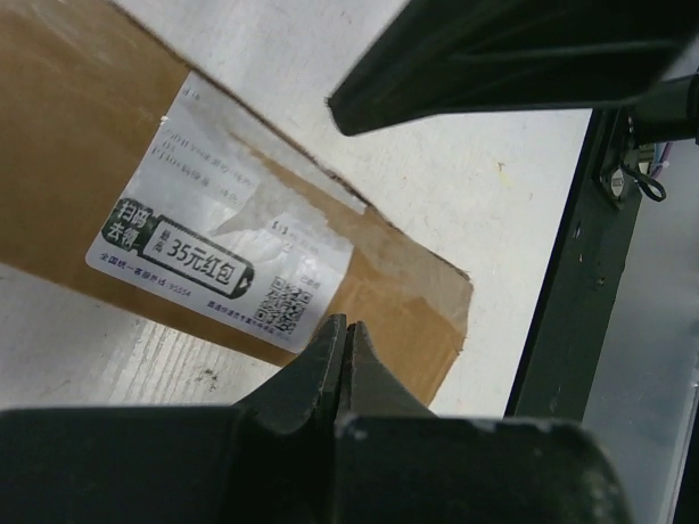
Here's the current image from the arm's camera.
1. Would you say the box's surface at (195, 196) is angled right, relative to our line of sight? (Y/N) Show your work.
Normal (right, down, forward): x=0.57, y=0.09, z=-0.82
Result: Y
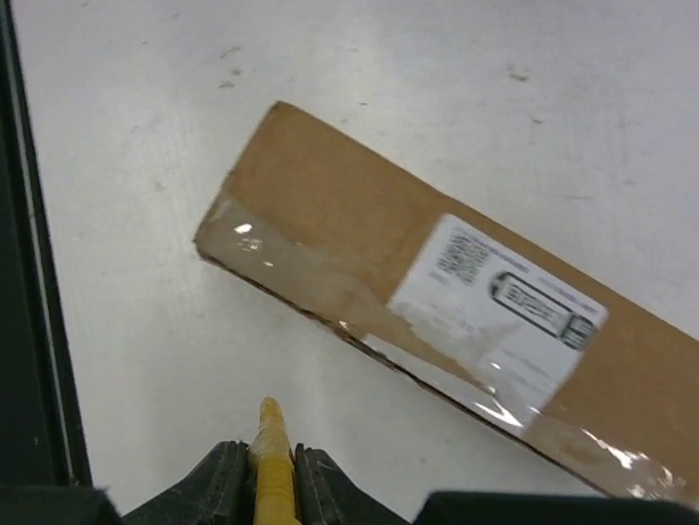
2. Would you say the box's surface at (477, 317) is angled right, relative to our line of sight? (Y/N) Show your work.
Normal (right, down, forward): x=0.14, y=-0.08, z=-0.99
Result: Y
